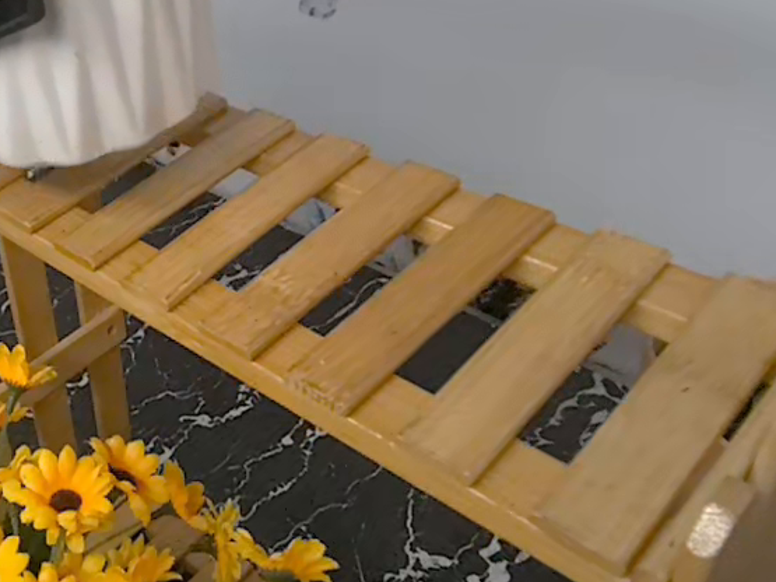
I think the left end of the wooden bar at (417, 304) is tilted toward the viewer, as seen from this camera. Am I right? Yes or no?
yes
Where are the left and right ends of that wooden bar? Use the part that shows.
(309, 404) and (533, 196)
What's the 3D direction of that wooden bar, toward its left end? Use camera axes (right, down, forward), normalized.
x=-0.56, y=0.49, z=-0.67
